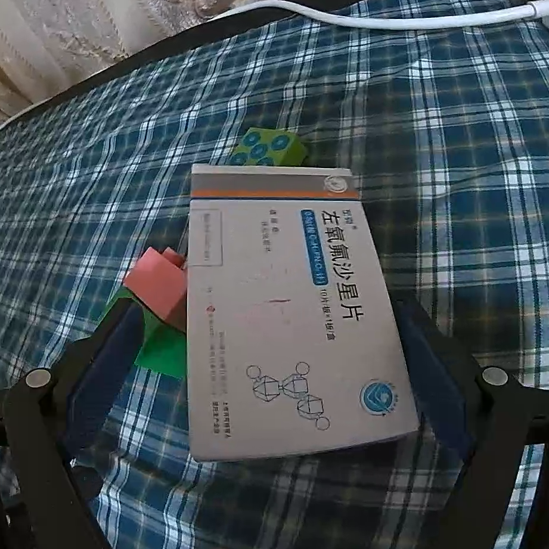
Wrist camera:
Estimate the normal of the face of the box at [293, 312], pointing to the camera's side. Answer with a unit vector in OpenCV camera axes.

x=0.16, y=-0.47, z=-0.87

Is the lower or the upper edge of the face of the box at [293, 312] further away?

upper

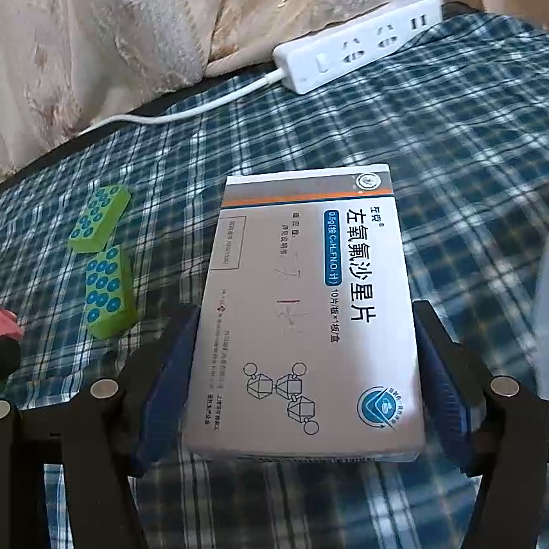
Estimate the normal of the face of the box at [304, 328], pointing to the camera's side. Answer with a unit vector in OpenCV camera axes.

x=-0.20, y=-0.52, z=-0.83

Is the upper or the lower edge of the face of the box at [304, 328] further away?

upper

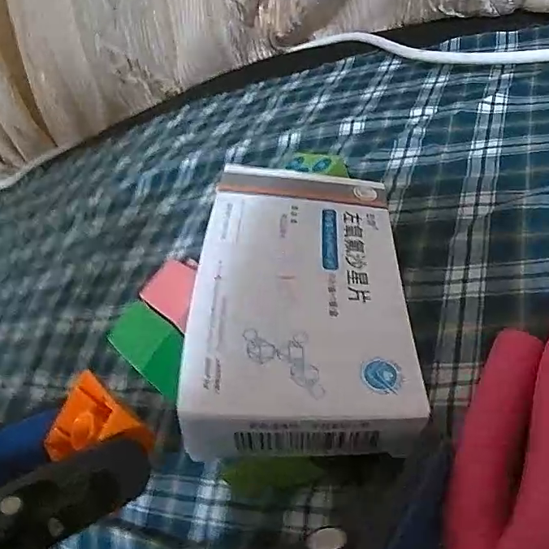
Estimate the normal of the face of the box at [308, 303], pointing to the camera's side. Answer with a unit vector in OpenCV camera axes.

x=0.08, y=-0.71, z=-0.69

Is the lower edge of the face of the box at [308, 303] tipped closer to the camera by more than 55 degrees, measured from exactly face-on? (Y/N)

N

